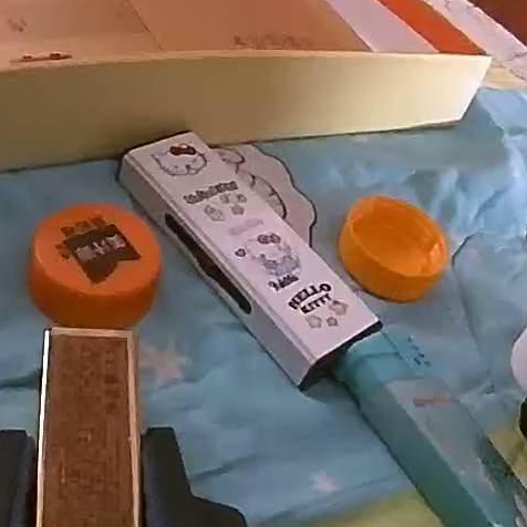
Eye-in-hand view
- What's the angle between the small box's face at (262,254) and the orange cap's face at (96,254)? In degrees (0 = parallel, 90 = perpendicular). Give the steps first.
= Normal (right, down, forward): x=0.27, y=-0.66, z=-0.70
Other normal: x=0.30, y=-0.64, z=-0.71
Result: 2 degrees
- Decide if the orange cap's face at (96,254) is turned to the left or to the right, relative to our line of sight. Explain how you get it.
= Normal (right, down, forward): x=0.30, y=-0.64, z=-0.71
Result: right
